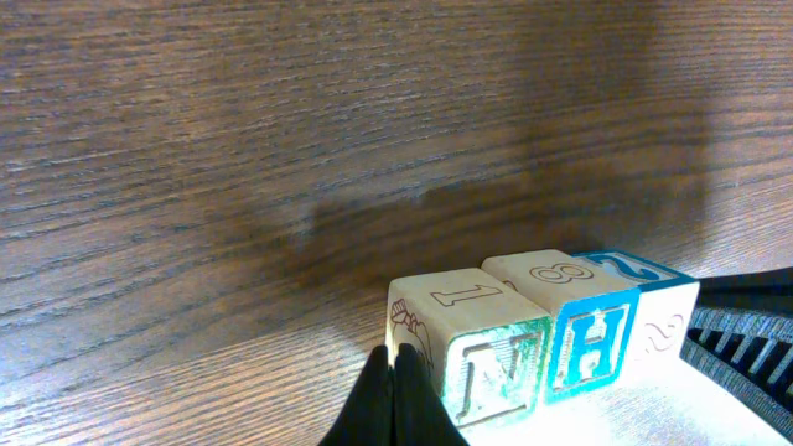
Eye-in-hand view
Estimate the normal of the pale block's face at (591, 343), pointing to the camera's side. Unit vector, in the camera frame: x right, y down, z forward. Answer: [0.42, 0.21, -0.88]
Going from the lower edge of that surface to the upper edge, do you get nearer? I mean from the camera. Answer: Yes
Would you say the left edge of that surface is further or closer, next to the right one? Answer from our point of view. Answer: Closer
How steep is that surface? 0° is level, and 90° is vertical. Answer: 4 degrees
